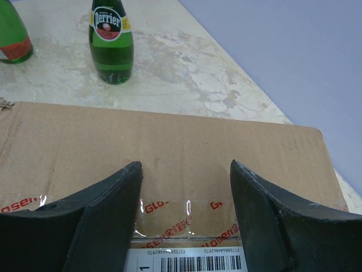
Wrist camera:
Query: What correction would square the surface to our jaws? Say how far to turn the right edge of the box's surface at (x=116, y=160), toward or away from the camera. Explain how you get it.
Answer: Normal (right, down, forward): (0.11, -0.48, -0.87)
Line between the fingertips: (1.00, 0.00, -0.02)
Result: Turn it toward the camera by 7°
